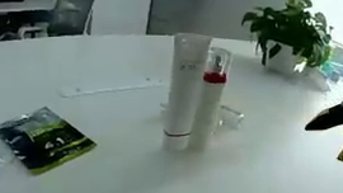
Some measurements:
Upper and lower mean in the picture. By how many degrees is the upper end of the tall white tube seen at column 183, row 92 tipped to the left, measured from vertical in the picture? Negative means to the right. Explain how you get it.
Ends: upper column 193, row 34; lower column 173, row 150
Result: -10
